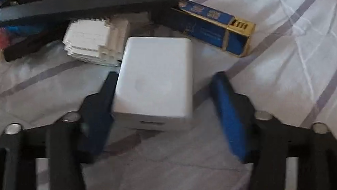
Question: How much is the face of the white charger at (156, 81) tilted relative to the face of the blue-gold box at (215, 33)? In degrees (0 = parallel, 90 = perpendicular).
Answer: 82°

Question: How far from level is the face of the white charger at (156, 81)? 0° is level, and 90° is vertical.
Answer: 4°

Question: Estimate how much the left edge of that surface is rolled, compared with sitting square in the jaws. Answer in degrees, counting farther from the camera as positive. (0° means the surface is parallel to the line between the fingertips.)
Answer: 2

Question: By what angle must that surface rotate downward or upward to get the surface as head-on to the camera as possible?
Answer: turn it down by 33°

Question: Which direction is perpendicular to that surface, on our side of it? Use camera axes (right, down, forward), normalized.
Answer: (-0.02, -0.49, -0.87)

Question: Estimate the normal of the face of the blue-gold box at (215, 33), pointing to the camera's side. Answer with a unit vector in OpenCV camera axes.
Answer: (-0.54, 0.66, -0.52)

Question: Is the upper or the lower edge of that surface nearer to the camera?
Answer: upper

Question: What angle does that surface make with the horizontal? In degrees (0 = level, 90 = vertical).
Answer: 79°

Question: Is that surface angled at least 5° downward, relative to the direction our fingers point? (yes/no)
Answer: yes

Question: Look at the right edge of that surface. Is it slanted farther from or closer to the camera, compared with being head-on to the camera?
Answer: closer

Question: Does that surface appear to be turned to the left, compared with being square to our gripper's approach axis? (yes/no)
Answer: yes

